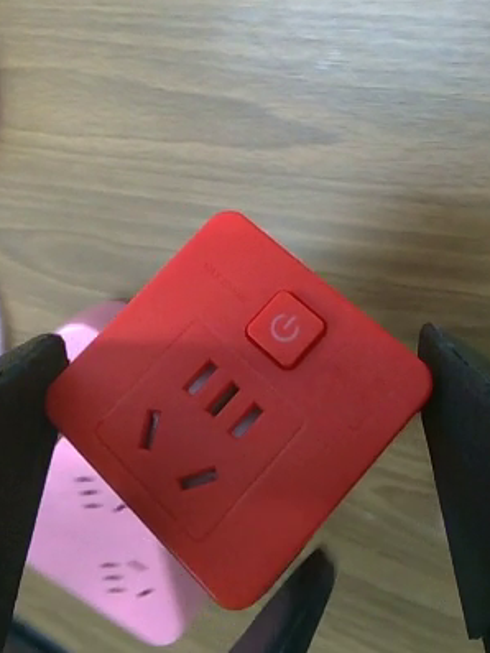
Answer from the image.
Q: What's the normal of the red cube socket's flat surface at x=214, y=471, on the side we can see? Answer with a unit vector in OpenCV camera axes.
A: [-0.19, -0.26, -0.95]
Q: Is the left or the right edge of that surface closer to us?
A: right
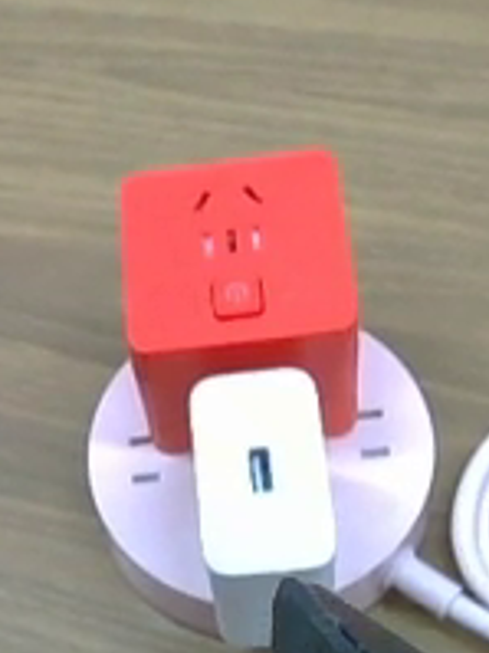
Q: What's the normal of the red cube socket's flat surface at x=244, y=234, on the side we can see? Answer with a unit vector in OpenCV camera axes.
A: [-0.08, -0.53, -0.84]
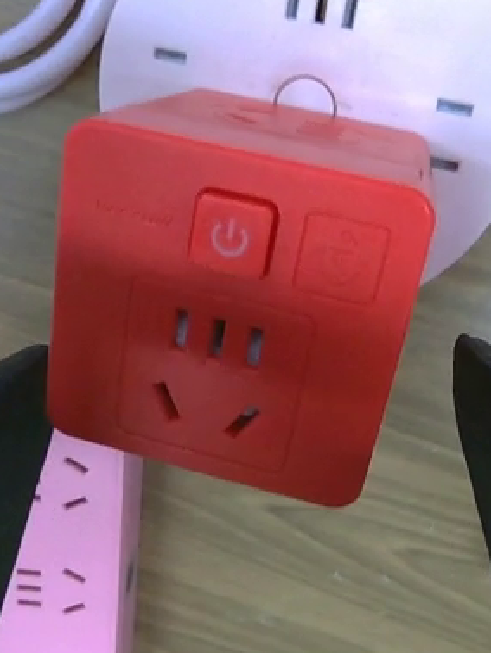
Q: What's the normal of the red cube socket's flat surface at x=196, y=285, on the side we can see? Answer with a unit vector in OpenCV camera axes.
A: [-0.21, 0.41, -0.89]
